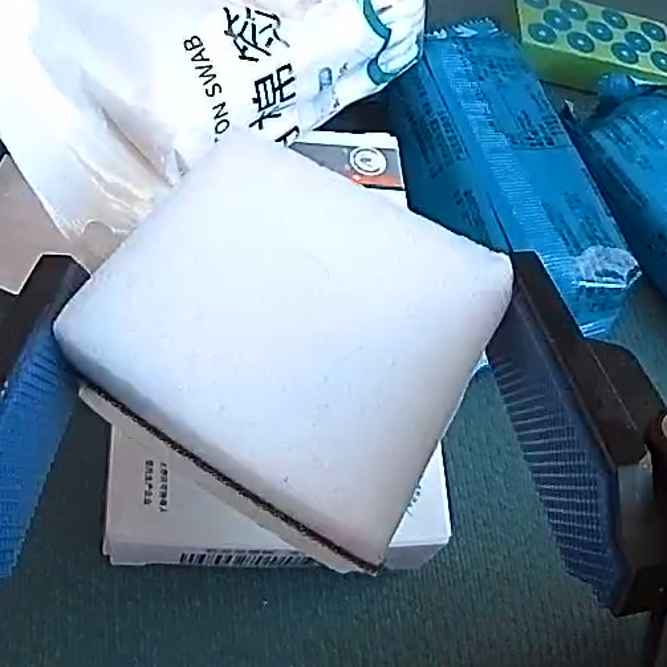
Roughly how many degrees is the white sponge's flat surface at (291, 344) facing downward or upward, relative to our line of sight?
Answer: Up by 21 degrees.
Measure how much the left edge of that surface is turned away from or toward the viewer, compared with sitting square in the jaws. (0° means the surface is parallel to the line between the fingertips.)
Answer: Toward by 5 degrees.
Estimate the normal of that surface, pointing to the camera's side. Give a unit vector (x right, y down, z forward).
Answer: [0.14, -0.37, -0.92]
